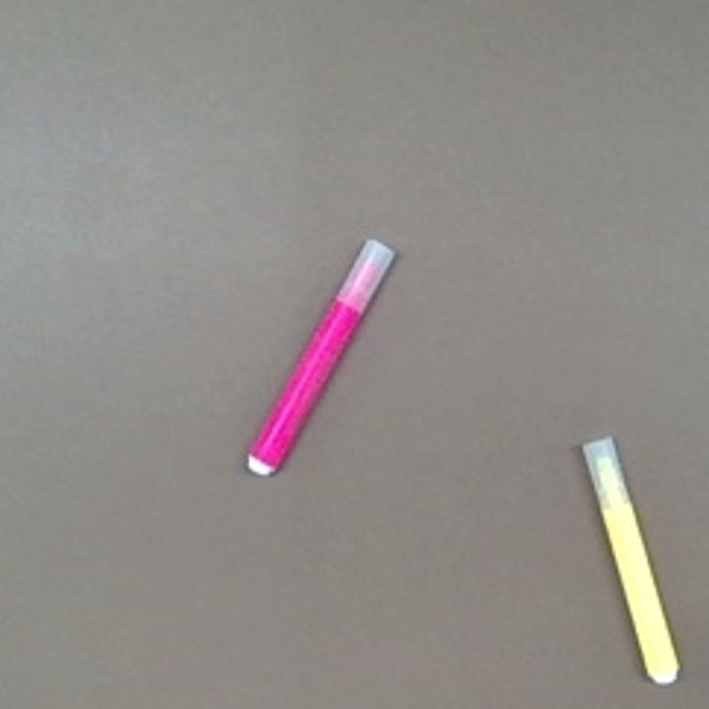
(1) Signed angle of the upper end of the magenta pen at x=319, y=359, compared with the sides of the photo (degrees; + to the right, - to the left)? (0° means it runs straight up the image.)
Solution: 29
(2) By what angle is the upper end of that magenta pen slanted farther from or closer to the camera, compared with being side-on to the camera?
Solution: 0°
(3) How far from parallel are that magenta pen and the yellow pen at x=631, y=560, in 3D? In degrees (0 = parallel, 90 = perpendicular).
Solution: 47°
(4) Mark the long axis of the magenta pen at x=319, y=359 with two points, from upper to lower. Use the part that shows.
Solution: x=383, y=244 and x=255, y=473
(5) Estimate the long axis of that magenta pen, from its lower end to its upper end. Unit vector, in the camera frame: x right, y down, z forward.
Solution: (0.49, -0.87, 0.02)
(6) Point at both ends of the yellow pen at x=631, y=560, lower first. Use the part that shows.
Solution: x=667, y=683 and x=597, y=439
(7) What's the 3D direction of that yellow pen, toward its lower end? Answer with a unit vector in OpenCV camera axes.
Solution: (0.29, 0.96, -0.03)
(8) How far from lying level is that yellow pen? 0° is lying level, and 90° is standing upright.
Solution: 0°
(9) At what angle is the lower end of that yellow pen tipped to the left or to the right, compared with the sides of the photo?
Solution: right by 16°
